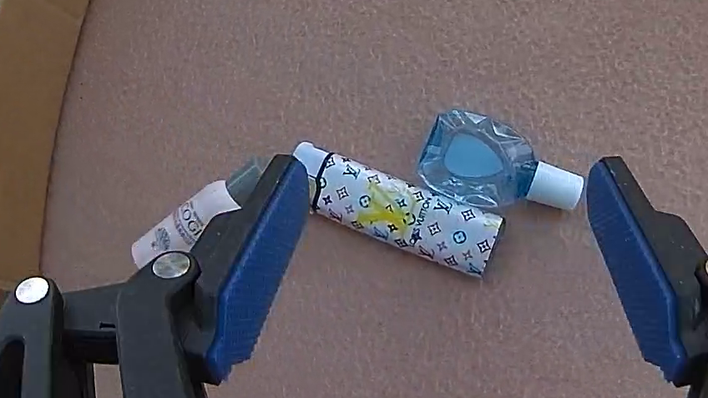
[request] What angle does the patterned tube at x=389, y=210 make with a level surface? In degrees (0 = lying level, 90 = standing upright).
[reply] 0°
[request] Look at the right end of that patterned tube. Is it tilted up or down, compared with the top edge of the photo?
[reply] down
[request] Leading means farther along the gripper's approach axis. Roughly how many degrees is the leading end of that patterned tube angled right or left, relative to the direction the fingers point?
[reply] left by 69°
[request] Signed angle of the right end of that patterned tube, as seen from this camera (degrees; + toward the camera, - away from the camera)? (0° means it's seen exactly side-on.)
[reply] 16
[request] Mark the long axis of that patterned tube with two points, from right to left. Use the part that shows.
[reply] x=492, y=252 and x=289, y=162
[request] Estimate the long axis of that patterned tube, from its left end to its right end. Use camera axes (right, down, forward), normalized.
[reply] x=0.86, y=0.40, z=-0.33
